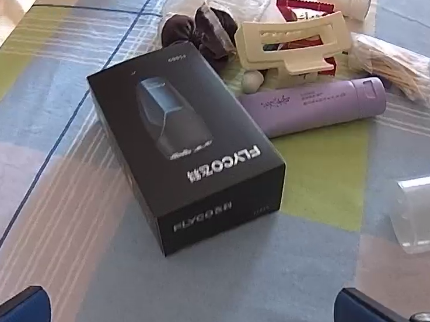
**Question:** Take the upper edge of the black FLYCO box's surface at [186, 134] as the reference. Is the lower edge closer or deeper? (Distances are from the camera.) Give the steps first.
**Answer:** Normal (right, down, forward): (0.00, -0.59, -0.81)
Result: Closer

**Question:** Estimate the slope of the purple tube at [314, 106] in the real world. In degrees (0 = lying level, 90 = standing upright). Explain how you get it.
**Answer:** Ends: right [385, 92]; left [243, 120]
Axis, left to right (right, down, forward): (0.97, -0.20, -0.11)
Up: (-0.02, -0.57, -0.82)
Result: 11°

